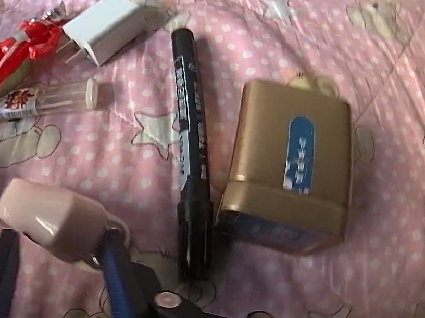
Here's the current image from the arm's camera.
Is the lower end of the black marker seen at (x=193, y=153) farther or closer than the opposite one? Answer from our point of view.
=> closer
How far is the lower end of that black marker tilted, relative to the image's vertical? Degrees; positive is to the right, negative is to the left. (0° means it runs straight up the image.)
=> 3
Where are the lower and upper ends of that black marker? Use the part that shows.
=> (x=193, y=279) and (x=179, y=28)
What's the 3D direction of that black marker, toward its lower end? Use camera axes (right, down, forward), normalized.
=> x=0.07, y=0.92, z=-0.39
